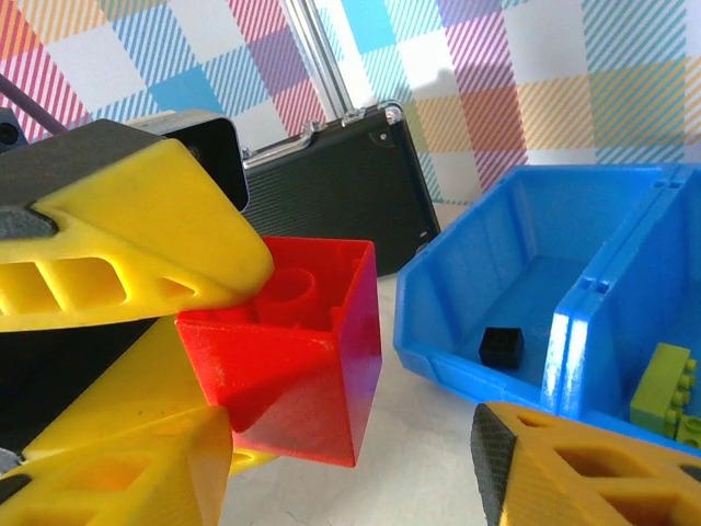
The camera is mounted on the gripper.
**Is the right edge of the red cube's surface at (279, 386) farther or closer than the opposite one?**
closer

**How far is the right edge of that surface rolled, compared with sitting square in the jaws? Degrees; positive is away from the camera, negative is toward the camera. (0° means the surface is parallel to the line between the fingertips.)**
-12

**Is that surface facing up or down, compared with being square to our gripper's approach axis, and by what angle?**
down by 7 degrees

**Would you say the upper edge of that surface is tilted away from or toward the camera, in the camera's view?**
toward the camera

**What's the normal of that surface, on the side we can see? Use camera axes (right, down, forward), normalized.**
x=-0.21, y=0.53, z=-0.82

